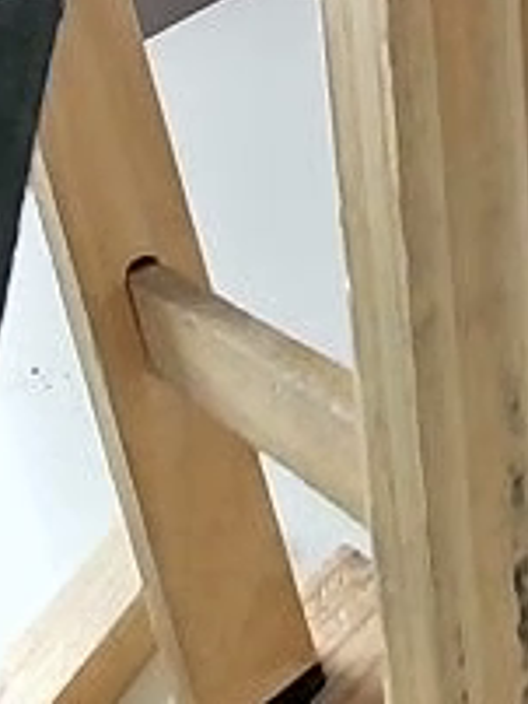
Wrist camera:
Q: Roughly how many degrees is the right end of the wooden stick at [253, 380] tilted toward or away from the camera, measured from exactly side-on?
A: 49 degrees toward.
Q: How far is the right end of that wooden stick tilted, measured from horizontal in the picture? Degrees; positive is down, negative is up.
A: 36
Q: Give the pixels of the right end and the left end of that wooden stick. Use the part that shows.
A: [388, 479] and [124, 287]
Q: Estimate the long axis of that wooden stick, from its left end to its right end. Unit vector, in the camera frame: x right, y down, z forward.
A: (0.56, 0.36, -0.74)
